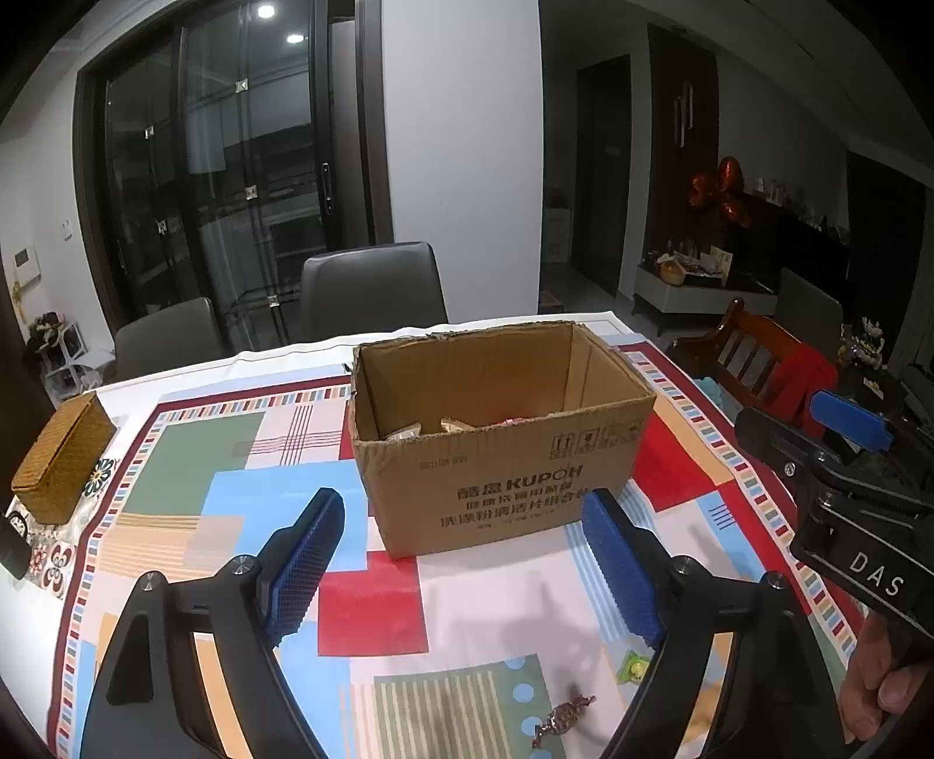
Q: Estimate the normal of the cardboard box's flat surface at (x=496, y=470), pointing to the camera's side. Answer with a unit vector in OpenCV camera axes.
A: (0.21, 0.53, -0.82)
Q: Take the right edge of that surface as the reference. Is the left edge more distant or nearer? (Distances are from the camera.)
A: nearer
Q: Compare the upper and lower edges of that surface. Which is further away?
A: the lower edge
